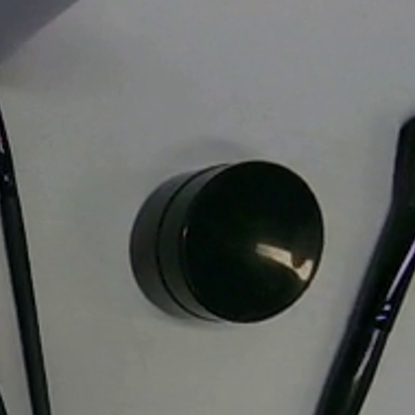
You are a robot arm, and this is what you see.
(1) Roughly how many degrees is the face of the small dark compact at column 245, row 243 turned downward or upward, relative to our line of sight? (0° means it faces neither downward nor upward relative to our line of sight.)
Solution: 0°
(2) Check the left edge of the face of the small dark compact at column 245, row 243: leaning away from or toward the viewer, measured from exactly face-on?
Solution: toward the viewer
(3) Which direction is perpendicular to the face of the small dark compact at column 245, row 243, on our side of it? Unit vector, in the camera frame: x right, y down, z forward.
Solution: [0.51, -0.04, -0.86]
